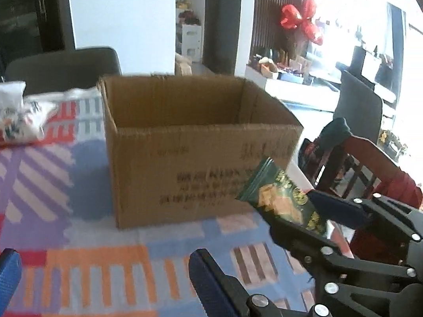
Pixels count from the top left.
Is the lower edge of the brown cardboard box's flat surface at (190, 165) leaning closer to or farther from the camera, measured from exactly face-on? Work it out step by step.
Normal (right, down, forward): [0.36, 0.64, -0.68]
Result: Farther
